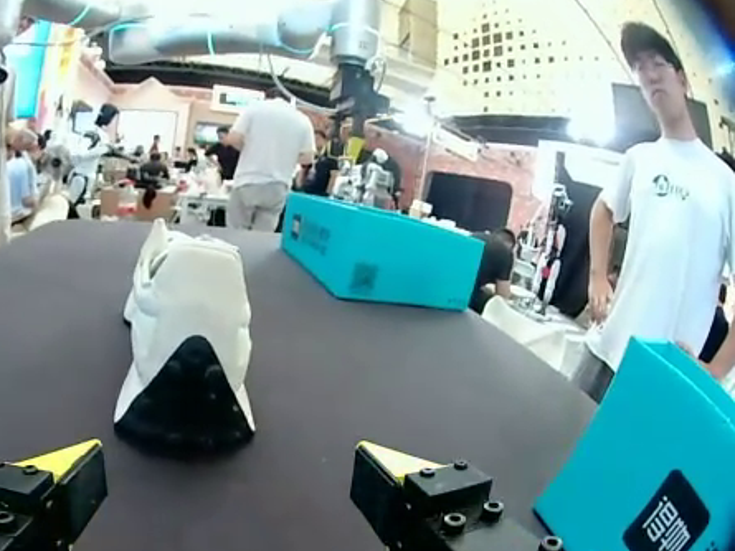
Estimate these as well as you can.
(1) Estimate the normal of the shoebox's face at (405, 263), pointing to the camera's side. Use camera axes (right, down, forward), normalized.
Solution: [0.47, 0.30, -0.83]
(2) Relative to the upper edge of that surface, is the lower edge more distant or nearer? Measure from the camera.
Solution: more distant
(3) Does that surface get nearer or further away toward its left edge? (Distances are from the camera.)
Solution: nearer
